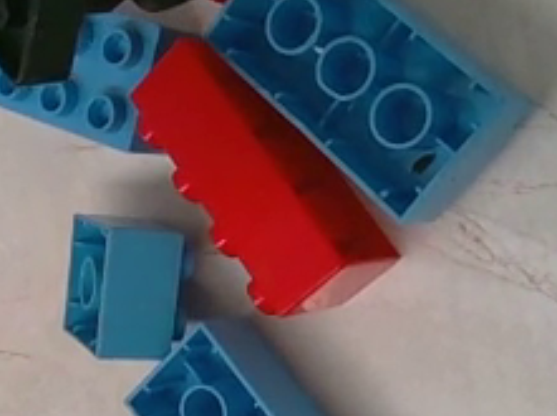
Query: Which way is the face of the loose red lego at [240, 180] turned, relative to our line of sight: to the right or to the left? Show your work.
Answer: Normal (right, down, forward): x=-0.45, y=-0.01, z=-0.89
Result: Left.
